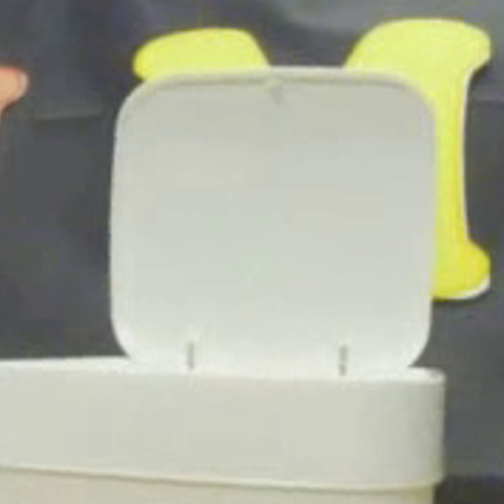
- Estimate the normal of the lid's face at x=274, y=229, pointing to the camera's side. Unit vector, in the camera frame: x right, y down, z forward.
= (-0.24, -0.04, -0.97)
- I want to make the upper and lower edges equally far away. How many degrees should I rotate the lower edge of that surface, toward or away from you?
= Turn it 4 degrees away from me
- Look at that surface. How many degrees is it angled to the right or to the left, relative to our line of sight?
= 12 degrees to the left
